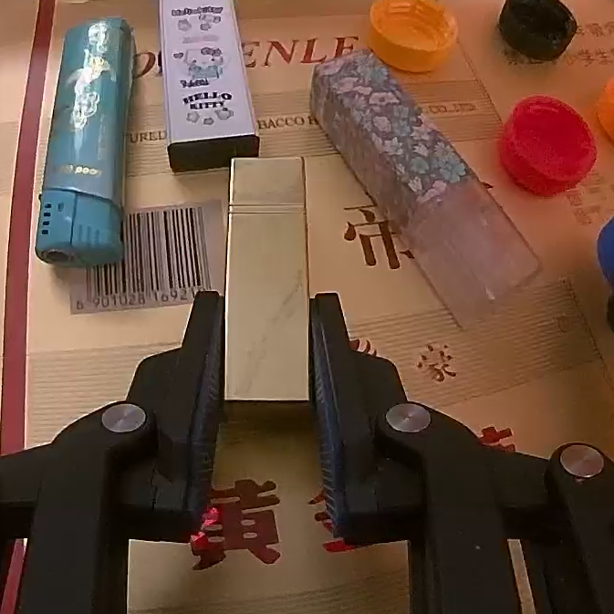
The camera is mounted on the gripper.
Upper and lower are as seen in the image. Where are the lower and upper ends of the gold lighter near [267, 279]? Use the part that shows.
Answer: [263, 402] and [272, 156]
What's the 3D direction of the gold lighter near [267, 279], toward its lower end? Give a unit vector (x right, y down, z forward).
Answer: [0.00, 0.94, -0.33]
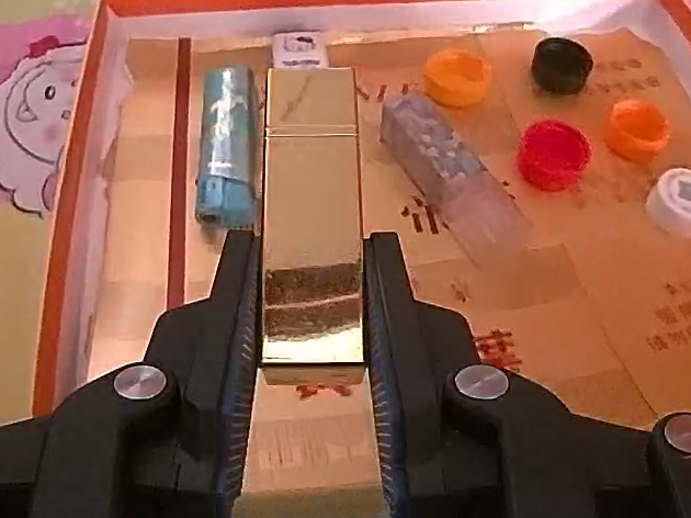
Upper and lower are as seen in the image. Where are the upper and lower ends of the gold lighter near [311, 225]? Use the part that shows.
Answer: [305, 68] and [316, 381]
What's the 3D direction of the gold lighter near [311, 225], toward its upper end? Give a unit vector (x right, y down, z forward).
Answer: [-0.06, -0.92, 0.39]
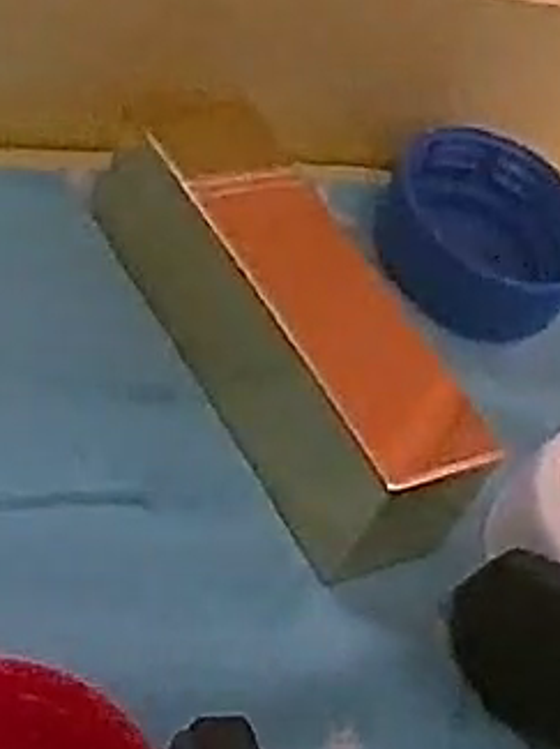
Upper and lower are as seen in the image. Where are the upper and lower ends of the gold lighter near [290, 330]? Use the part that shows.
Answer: [146, 114] and [428, 550]
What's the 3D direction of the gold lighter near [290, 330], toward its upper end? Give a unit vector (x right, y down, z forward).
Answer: [-0.48, -0.76, 0.44]
